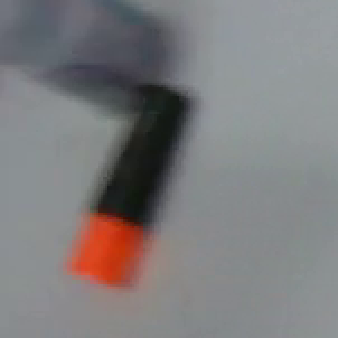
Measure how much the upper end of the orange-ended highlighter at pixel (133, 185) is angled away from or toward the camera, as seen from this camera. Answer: away from the camera by 5 degrees
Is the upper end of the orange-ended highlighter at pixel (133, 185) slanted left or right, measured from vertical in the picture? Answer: right
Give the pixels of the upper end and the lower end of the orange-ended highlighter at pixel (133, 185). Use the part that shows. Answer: (172, 89) and (95, 281)
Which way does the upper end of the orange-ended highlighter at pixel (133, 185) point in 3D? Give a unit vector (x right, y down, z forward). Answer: x=0.38, y=-0.92, z=0.11
